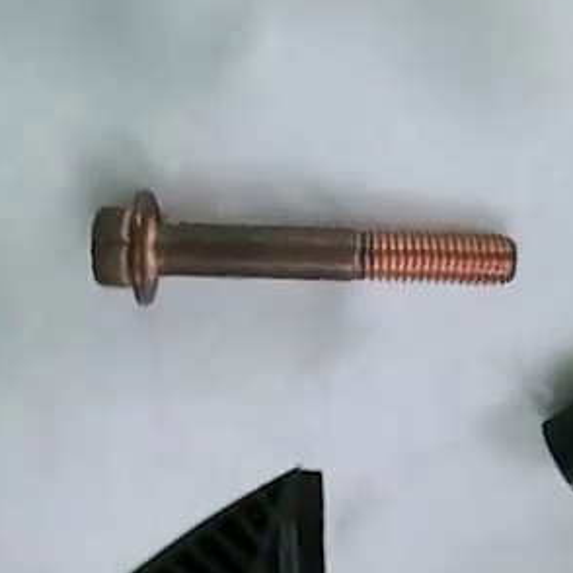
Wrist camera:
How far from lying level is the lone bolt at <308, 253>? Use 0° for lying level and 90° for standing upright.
1 deg

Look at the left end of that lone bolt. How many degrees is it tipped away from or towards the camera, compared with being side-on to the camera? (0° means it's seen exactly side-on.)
away by 3 deg

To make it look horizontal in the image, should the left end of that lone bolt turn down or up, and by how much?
turn it down by 2 deg

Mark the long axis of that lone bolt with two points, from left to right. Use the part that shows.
<90, 247> and <517, 259>

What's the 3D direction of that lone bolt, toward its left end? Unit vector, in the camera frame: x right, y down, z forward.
x=-1.00, y=-0.02, z=0.08

